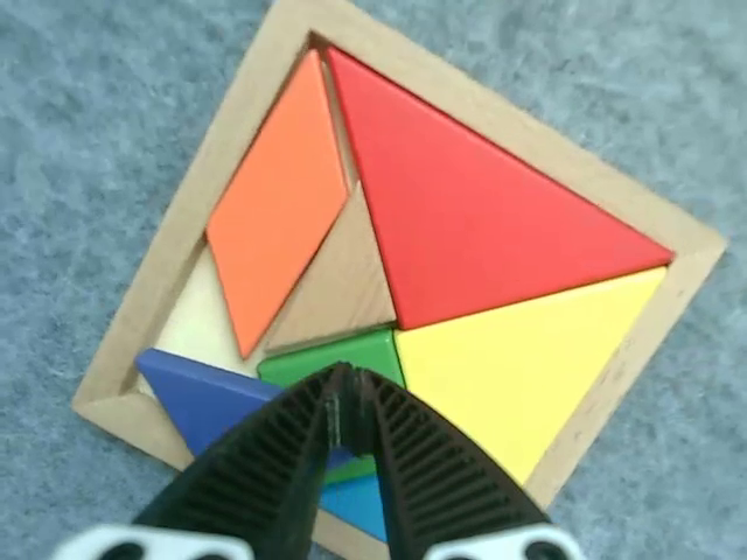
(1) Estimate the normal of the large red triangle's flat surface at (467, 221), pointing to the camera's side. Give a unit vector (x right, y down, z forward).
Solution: x=-0.02, y=0.13, z=-0.99
